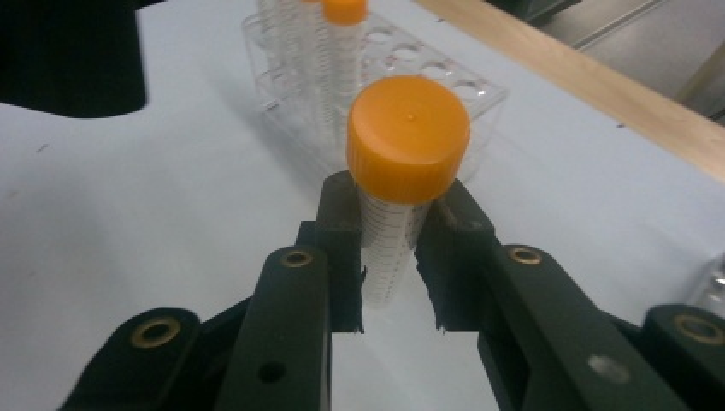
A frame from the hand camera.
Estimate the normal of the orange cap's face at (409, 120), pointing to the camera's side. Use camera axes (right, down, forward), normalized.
[0.02, -0.42, -0.91]
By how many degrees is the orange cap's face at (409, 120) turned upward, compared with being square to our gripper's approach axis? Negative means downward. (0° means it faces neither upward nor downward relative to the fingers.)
43
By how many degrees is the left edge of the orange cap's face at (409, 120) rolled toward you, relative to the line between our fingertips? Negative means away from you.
0
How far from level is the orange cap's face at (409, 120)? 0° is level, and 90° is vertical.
10 degrees
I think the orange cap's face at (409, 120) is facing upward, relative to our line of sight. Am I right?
yep
